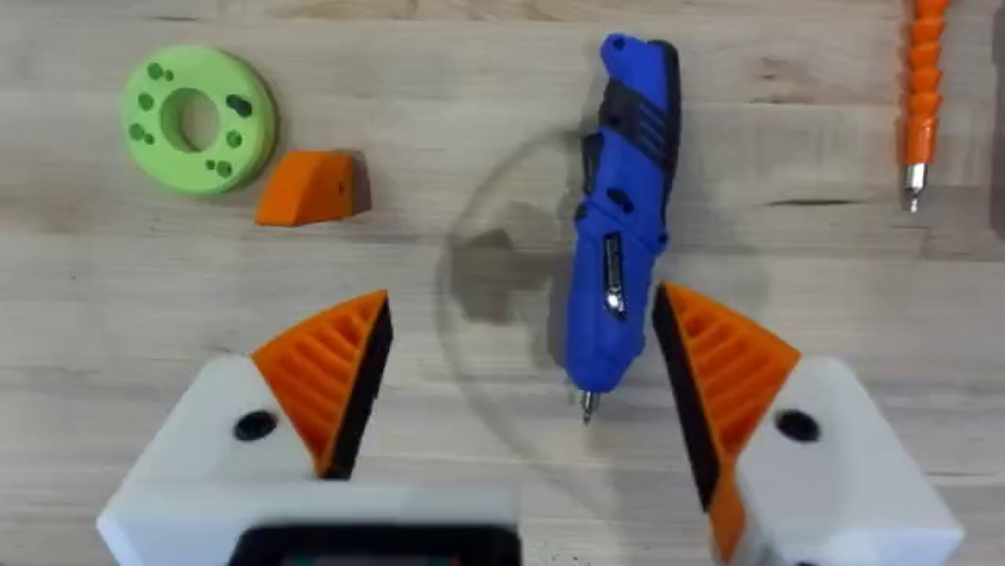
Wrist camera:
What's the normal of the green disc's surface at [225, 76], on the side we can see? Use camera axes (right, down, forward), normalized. x=-0.07, y=0.17, z=-0.98
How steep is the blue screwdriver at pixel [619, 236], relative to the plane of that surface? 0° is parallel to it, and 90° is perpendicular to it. 3°.
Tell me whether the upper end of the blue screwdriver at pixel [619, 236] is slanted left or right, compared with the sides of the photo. Right.
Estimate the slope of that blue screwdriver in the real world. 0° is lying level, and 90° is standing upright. 3°.
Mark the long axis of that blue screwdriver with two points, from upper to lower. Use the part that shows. [654, 37] and [587, 423]
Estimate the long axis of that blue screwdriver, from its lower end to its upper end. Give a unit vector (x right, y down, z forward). x=0.15, y=-0.98, z=-0.12
